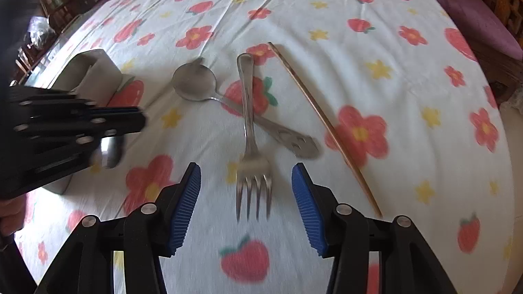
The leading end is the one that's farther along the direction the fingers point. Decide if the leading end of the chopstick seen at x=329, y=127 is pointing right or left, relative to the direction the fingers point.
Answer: left
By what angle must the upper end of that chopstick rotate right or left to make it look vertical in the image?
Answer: turn it right by 32°
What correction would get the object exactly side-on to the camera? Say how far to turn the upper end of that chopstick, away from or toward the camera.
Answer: turn it toward the camera by 27°
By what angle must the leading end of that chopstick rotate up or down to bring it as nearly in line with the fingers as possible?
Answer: turn it down by 38°
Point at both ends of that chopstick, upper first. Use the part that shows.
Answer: x=268, y=41 and x=380, y=218
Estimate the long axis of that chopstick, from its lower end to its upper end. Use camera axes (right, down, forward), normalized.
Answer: (-0.36, -0.83, 0.43)
